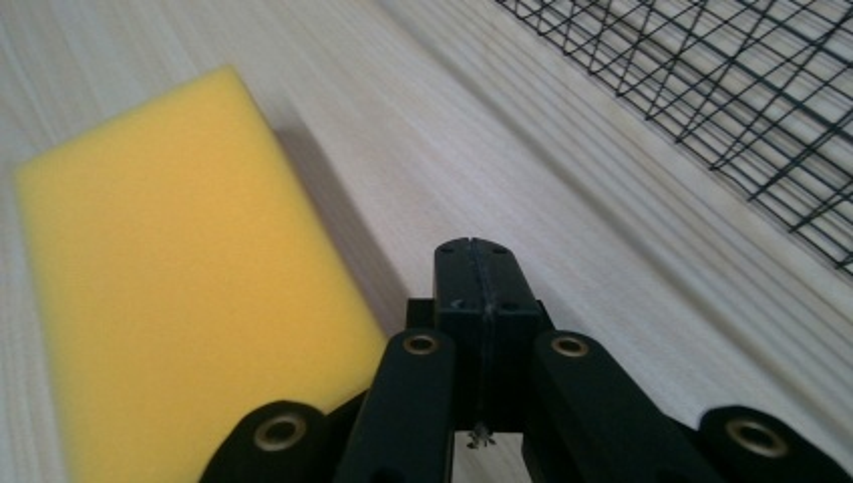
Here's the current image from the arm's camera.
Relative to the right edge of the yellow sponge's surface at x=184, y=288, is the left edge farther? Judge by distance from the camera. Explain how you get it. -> Normal (right, down, forward): (-0.10, -0.41, -0.91)
Result: yep
